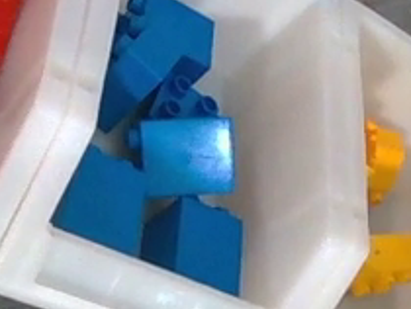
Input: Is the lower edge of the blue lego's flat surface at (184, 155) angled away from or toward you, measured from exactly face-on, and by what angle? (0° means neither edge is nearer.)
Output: 3 degrees away
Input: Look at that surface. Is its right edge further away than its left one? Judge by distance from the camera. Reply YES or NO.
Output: YES
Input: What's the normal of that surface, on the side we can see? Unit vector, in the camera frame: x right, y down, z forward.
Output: x=0.19, y=0.05, z=-0.98
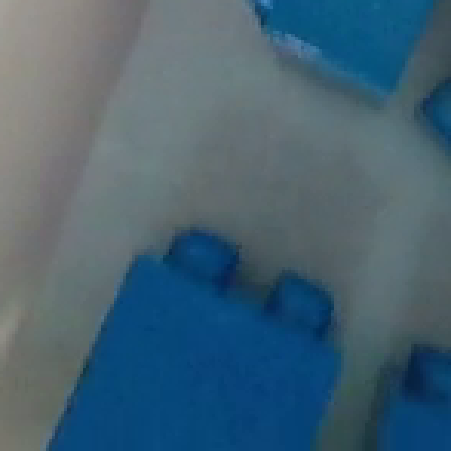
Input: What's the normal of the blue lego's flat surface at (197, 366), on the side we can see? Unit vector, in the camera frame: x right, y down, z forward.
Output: x=-0.09, y=0.02, z=-1.00
